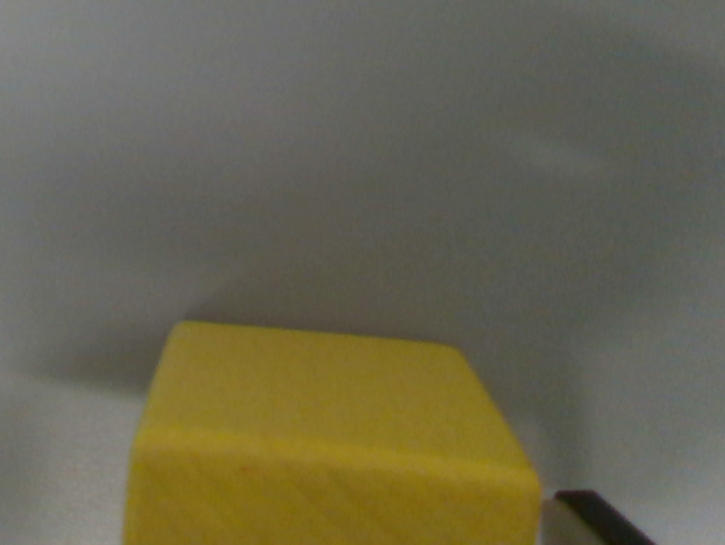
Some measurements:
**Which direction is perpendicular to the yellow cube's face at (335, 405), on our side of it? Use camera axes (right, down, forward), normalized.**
[0.12, -0.96, -0.24]

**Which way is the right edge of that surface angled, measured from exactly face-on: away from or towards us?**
Away from us.

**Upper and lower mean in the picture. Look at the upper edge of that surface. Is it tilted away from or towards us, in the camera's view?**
Away from us.

